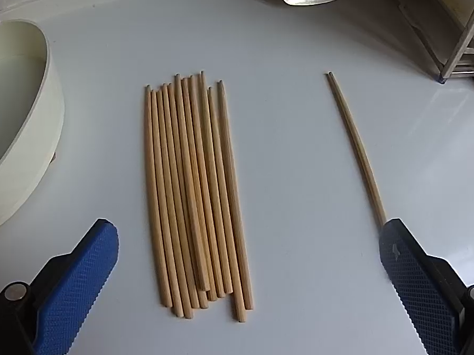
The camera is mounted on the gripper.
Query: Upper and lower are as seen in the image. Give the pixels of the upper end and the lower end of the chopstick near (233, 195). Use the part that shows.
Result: (219, 81) and (249, 309)
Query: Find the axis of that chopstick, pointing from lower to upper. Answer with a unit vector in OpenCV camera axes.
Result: x=-0.12, y=-0.90, z=0.42
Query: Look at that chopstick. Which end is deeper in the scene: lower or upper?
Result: Upper.
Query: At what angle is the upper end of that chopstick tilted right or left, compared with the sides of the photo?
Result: 8 degrees left.
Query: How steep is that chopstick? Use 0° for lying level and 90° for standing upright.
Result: 0 degrees.
